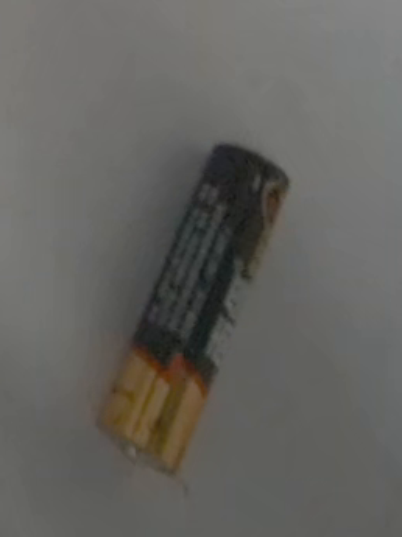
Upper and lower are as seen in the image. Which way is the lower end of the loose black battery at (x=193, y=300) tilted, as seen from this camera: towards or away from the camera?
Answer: towards the camera
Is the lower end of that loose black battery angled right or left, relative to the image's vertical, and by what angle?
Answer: left by 22 degrees
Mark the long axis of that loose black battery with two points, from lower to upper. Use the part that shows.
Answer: (x=130, y=454) and (x=253, y=152)
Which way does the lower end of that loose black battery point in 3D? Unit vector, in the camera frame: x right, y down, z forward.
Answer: [-0.42, 0.87, -0.25]
